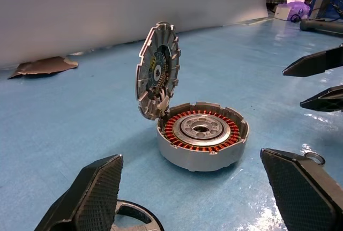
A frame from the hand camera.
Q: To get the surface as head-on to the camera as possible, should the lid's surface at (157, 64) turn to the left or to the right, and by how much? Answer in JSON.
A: {"turn": "left", "degrees": 64}
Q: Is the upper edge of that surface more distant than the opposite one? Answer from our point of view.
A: No.
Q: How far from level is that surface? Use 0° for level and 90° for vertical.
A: 87°.
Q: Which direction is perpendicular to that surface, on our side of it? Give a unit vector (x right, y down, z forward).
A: x=0.90, y=0.30, z=-0.31
